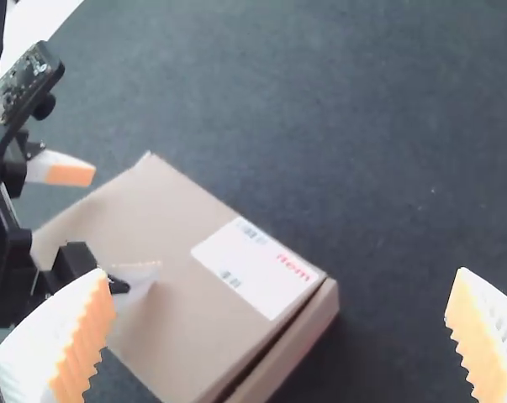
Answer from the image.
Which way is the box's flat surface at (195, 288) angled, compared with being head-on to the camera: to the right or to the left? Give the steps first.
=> Normal (right, down, forward): x=-0.18, y=-0.46, z=-0.87
Result: left
